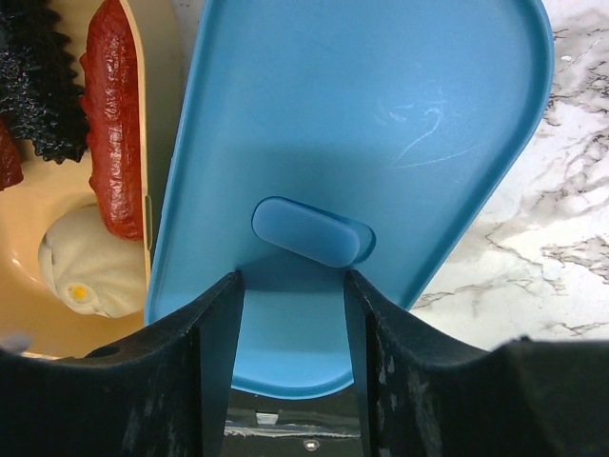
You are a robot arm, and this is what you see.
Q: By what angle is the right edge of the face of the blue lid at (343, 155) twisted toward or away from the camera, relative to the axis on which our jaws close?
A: toward the camera by 2 deg
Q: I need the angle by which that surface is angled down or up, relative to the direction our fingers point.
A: up by 17 deg
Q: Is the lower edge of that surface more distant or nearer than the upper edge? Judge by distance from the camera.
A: more distant
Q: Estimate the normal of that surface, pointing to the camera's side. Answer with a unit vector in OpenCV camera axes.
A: [-0.04, 0.53, -0.84]
